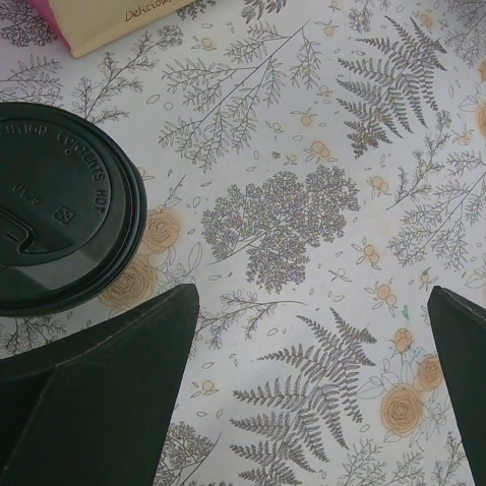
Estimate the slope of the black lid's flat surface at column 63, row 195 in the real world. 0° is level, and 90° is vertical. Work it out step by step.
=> Normal (right, down, forward): (0.12, -0.11, -0.99)
Up: (0.16, -0.12, -0.98)
Result: 3°.
